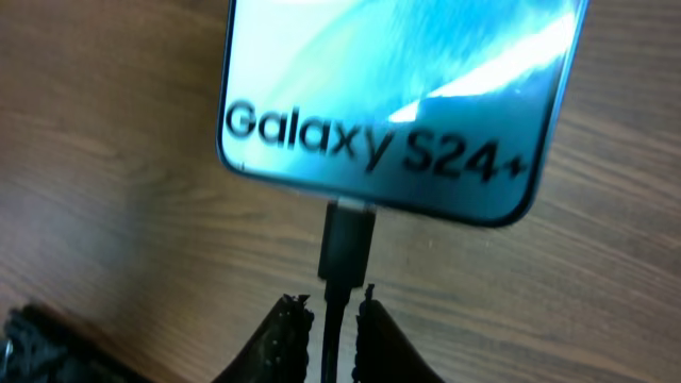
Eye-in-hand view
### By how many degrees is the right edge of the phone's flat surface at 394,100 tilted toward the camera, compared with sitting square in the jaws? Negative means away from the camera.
14

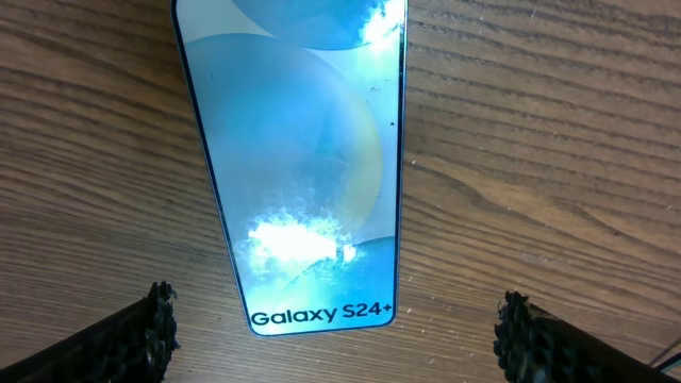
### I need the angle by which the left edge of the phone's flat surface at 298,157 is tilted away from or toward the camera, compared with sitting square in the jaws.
Toward the camera by 4°

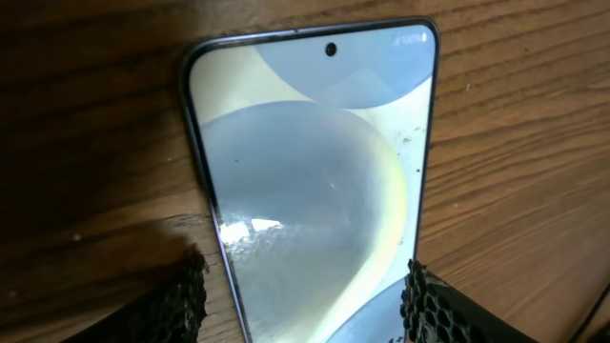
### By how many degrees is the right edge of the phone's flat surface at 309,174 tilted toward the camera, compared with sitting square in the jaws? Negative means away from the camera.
-24

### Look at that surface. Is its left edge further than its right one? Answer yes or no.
No

